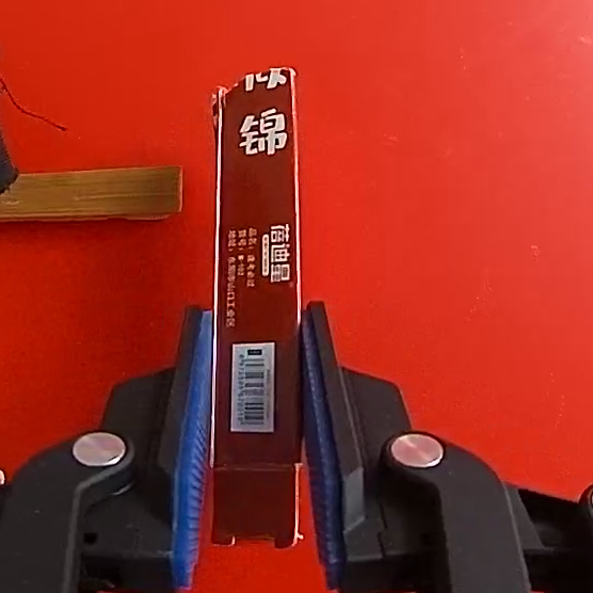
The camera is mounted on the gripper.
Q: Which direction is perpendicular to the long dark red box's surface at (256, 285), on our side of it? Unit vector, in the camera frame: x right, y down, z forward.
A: (-0.25, -0.22, -0.94)
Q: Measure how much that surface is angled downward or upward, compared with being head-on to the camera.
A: 14° upward
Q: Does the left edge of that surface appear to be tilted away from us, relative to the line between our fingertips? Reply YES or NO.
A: YES
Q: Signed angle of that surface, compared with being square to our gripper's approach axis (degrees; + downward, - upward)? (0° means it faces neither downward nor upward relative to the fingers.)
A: -40
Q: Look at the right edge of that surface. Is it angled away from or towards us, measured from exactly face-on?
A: towards us
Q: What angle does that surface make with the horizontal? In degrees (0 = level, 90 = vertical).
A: 13°
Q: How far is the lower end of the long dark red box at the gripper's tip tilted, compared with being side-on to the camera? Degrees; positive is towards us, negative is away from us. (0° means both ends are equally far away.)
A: 14
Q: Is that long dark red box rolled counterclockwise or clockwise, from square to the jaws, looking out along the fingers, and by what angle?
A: 0°
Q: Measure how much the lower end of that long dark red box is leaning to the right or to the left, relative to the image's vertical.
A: 0°
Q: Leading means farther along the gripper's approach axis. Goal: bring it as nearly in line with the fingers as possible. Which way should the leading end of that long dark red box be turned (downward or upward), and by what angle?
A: turn it 50° downward
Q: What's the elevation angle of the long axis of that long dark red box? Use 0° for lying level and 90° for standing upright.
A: 1°
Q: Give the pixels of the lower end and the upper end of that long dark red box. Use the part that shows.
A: (256, 548) and (257, 67)
